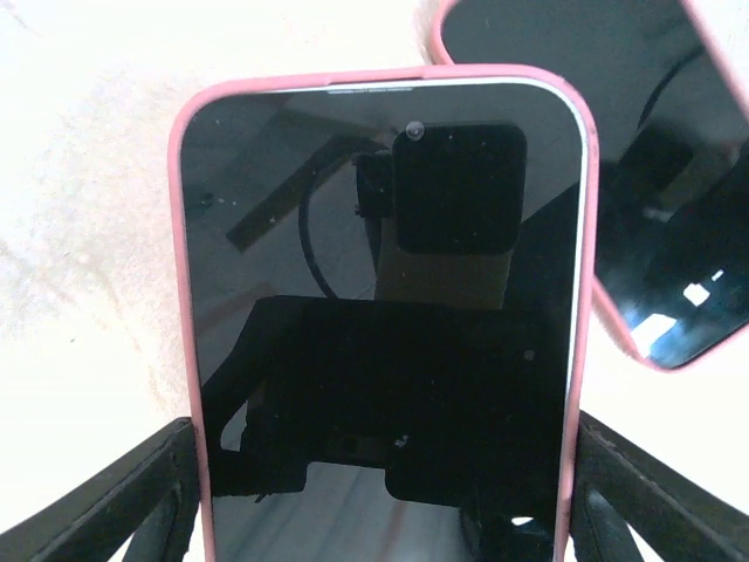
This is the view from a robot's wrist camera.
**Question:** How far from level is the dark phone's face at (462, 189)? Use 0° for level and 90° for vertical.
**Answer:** 9 degrees

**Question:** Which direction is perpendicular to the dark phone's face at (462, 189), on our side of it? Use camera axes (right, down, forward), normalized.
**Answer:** (-0.14, 0.21, -0.97)

